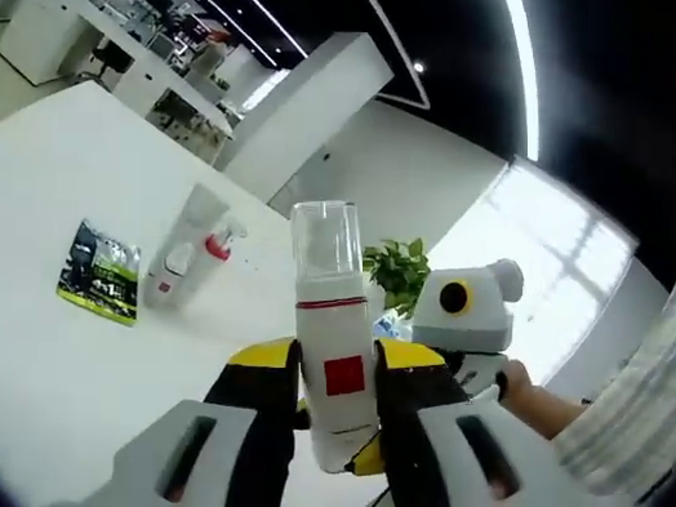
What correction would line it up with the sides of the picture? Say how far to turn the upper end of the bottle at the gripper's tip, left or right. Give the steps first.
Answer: Ends: upper (328, 201); lower (345, 471)
Result: Turn it 4 deg right.
